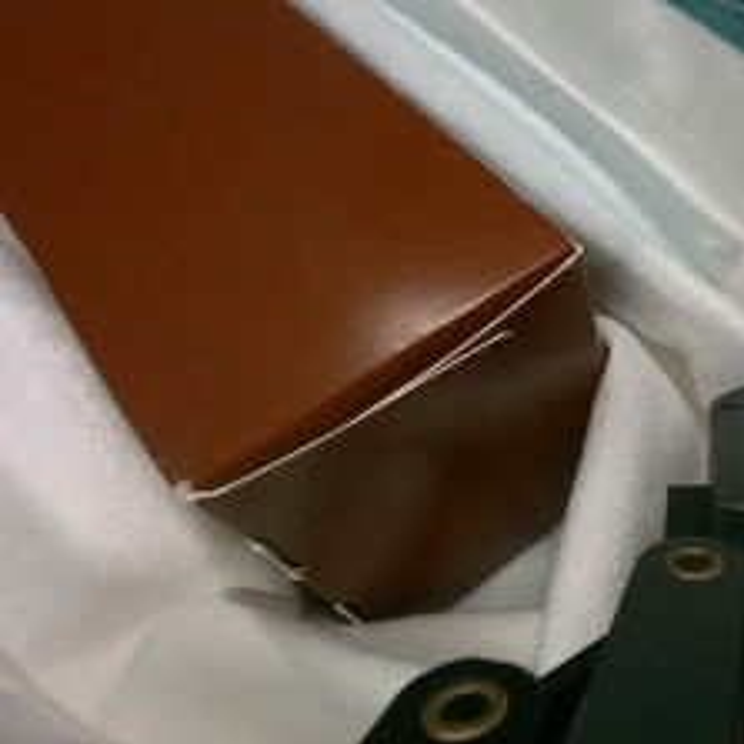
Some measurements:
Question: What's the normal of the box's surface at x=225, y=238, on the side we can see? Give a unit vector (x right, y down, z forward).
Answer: (-0.34, -0.57, -0.75)

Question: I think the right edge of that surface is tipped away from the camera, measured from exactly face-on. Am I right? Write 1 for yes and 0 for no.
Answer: 0

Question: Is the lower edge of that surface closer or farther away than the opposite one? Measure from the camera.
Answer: closer

